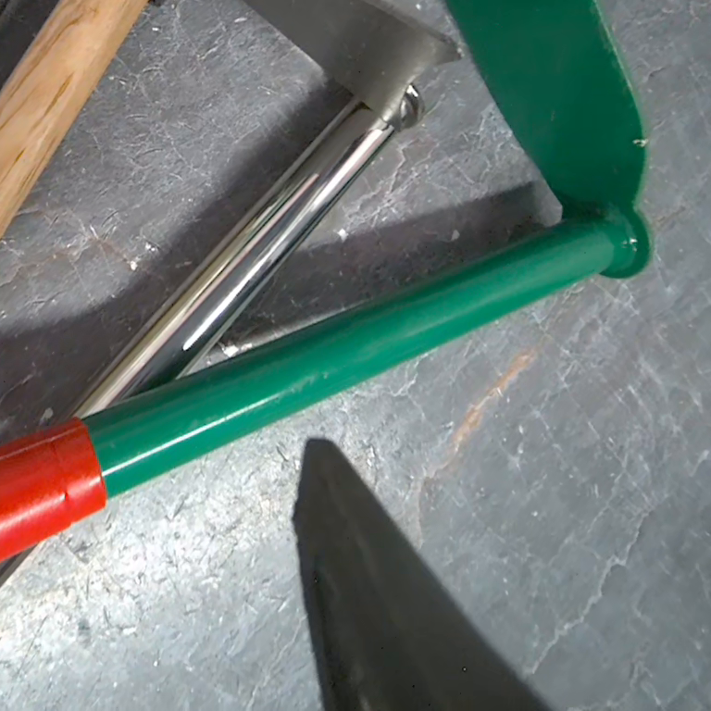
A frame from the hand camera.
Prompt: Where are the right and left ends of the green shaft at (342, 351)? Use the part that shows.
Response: (628, 223) and (97, 461)

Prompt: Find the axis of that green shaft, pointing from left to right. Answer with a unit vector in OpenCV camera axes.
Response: (0.76, -0.36, 0.54)

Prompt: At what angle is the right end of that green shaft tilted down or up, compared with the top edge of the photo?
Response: Up by 24°.

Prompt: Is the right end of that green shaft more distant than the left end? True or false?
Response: True.

